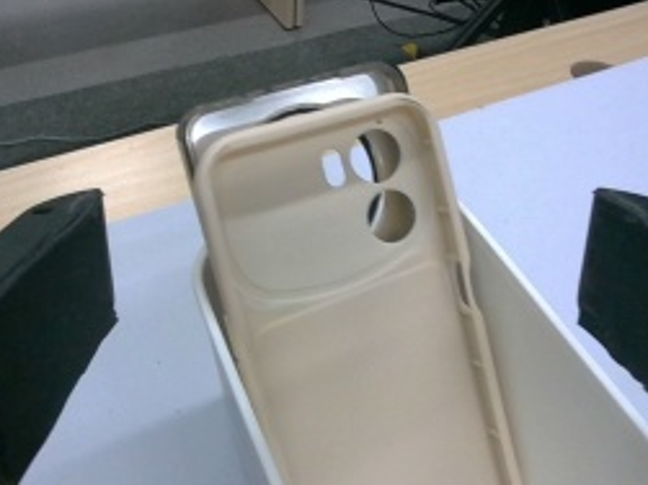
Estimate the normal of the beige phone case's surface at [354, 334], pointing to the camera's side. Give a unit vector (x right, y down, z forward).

x=0.37, y=0.09, z=-0.93

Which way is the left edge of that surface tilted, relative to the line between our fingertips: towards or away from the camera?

towards

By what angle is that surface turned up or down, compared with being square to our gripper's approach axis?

up by 20°

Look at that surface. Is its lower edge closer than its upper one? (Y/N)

N

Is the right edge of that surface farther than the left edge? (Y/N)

Y

